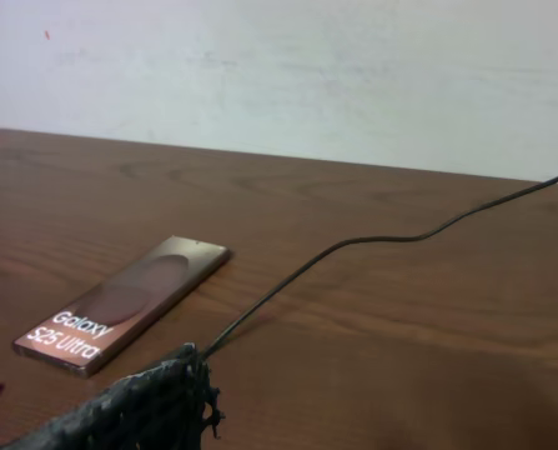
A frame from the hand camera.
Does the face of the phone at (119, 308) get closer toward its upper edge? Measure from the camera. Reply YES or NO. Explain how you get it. Normal (right, down, forward): (-0.13, -0.86, -0.50)
Result: NO
